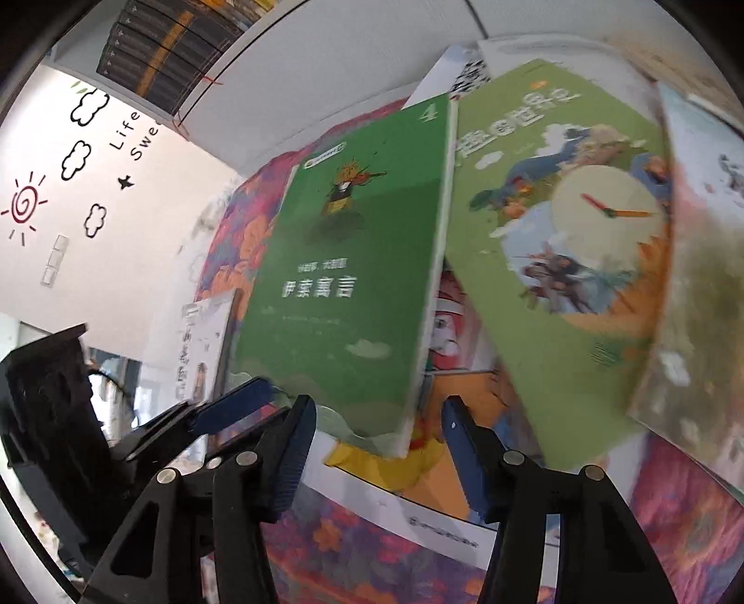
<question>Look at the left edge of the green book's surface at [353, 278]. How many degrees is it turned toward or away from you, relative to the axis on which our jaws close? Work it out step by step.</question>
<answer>Normal (right, down, forward): (-0.58, -0.31, -0.75)
Line between the fingertips: (1.00, 0.00, -0.01)
Result: 35 deg away from me</answer>
